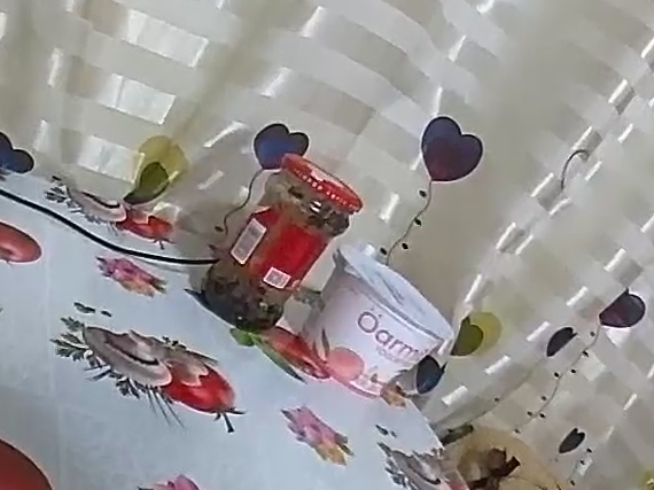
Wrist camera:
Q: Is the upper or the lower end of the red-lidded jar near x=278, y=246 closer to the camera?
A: the upper end
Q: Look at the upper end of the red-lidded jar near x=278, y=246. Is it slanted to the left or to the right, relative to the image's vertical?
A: to the right
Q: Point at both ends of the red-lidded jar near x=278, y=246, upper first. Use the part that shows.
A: x=329, y=172 and x=228, y=321
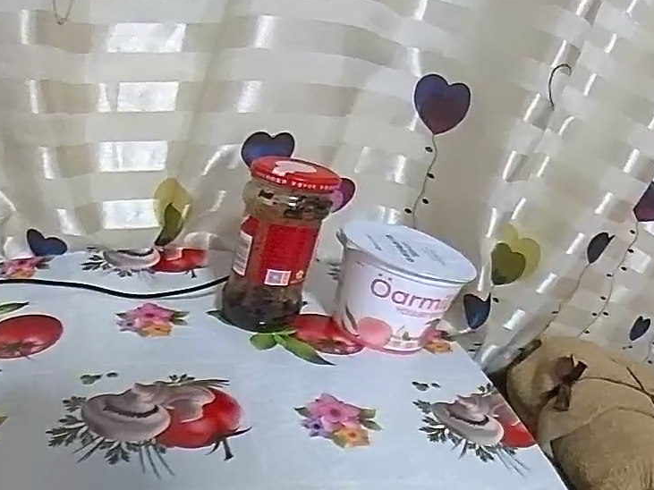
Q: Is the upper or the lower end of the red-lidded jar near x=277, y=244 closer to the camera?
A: the upper end
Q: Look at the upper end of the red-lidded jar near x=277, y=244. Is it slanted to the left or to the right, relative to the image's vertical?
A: to the right
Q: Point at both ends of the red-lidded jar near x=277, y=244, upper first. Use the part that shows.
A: x=300, y=159 and x=256, y=330
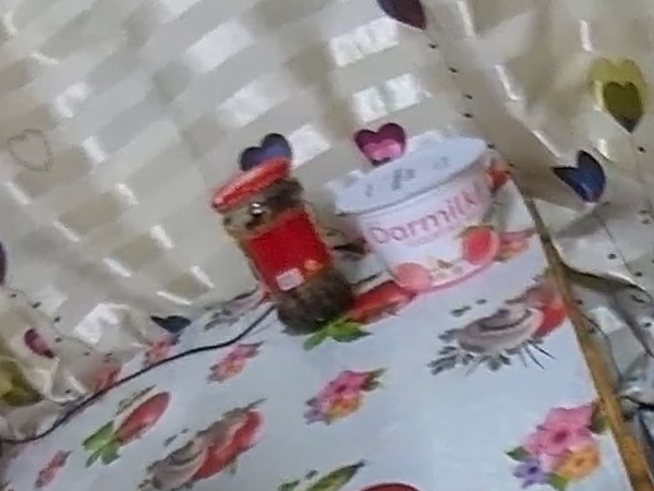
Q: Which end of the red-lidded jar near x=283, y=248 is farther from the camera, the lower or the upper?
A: the lower end
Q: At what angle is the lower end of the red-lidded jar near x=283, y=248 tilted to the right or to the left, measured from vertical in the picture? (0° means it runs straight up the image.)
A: to the right by 29°
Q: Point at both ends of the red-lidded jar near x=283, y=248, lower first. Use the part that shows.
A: x=325, y=323 and x=242, y=173
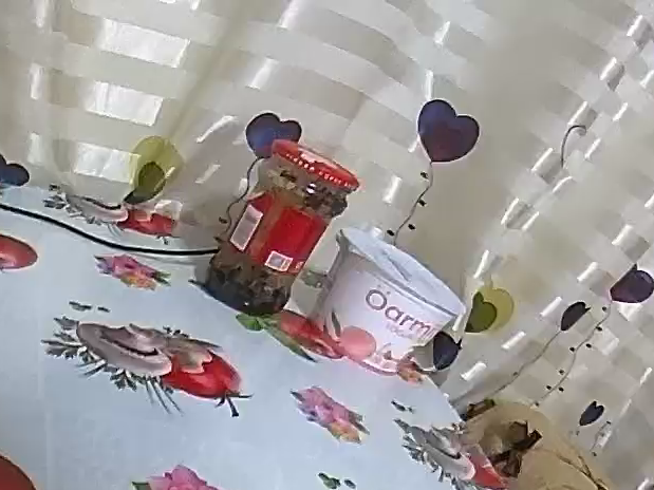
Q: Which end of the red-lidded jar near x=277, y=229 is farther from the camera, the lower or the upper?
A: the lower end
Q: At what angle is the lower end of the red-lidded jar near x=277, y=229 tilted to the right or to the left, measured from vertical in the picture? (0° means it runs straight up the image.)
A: to the left by 31°
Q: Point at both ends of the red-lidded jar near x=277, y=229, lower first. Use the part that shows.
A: x=232, y=305 and x=322, y=154
